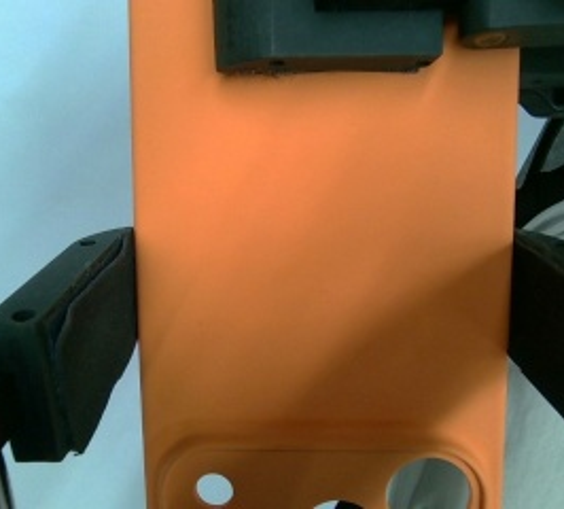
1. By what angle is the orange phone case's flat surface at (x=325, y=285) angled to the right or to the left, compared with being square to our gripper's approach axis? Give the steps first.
Normal (right, down, forward): x=0.03, y=0.13, z=-0.99
Fingers: x=0.01, y=-0.30, z=0.95
Result: to the right by 2 degrees
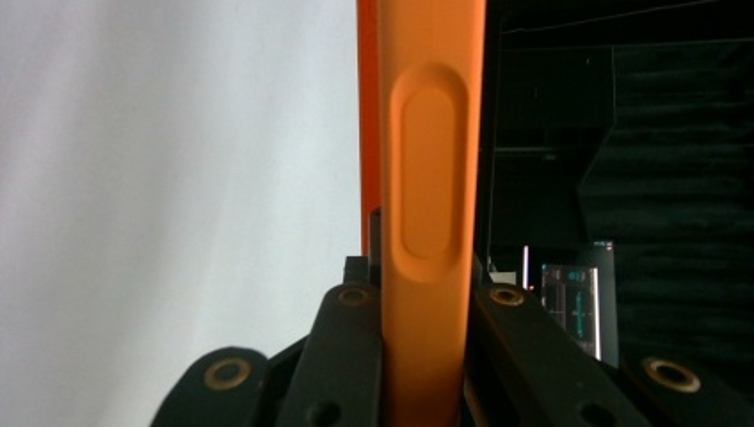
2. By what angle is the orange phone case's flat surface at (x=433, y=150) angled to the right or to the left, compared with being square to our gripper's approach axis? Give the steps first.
Normal (right, down, forward): x=-0.02, y=0.33, z=-0.94
Fingers: x=-0.01, y=-0.31, z=0.95
Result: to the left by 2 degrees
